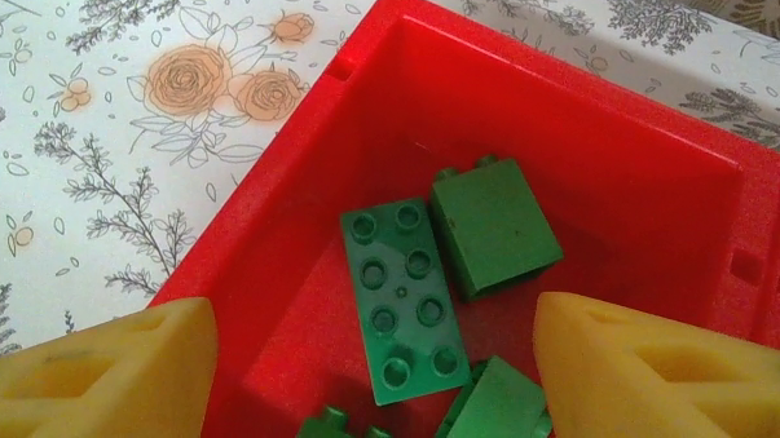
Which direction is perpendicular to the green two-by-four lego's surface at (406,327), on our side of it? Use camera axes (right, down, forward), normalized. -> x=0.00, y=-0.26, z=-0.97
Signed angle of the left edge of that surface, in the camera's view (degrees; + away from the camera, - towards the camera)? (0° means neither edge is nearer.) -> -2
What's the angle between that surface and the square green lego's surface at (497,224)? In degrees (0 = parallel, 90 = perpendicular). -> 1 deg.
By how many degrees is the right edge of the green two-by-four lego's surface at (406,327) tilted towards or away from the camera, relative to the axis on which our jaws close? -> Towards by 2 deg.
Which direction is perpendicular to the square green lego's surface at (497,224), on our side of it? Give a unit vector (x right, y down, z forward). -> x=0.01, y=-0.28, z=-0.96
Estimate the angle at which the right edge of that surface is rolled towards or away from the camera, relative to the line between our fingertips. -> Towards by 1 deg.
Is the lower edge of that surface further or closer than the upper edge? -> Closer.
